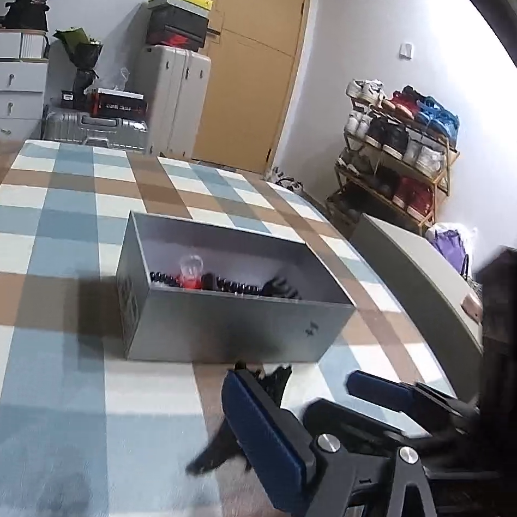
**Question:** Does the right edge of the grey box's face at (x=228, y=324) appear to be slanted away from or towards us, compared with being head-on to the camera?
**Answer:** away

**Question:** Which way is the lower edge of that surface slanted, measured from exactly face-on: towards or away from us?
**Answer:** away

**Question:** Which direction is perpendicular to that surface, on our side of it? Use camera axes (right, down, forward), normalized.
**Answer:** [0.39, 0.55, -0.74]

